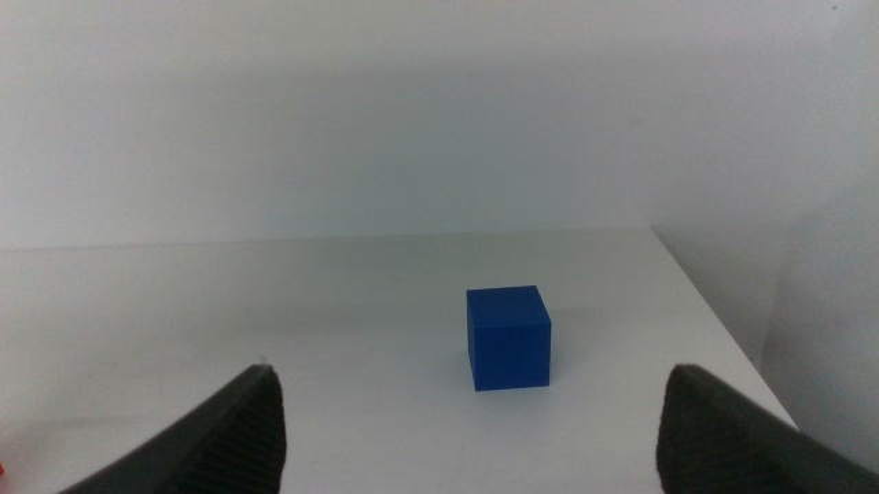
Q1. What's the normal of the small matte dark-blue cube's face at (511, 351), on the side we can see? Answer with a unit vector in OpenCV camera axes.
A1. [0.05, 0.58, -0.82]

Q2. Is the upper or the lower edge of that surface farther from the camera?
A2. lower

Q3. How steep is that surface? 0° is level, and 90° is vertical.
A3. 80 degrees

